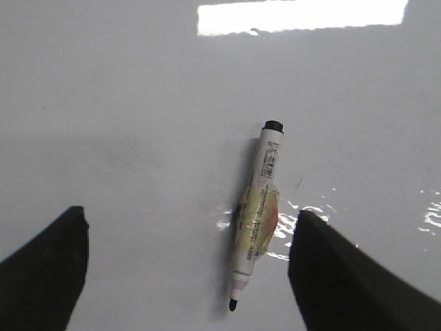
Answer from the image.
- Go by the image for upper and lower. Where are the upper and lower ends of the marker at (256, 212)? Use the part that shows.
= (276, 121) and (234, 311)
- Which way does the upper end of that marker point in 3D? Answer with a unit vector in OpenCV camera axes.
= [0.24, -0.97, 0.07]
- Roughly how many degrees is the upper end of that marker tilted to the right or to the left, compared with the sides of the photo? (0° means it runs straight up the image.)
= Right by 12 deg
